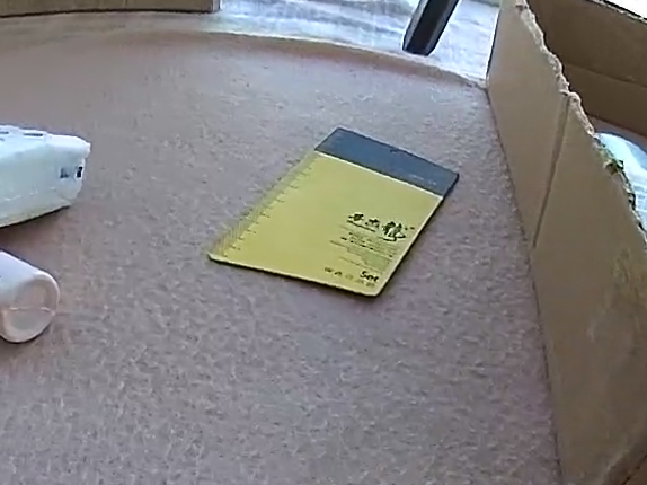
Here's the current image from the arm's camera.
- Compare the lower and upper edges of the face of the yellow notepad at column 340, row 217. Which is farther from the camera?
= The upper edge.
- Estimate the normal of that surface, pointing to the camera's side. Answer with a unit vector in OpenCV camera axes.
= (0.10, -0.80, -0.59)
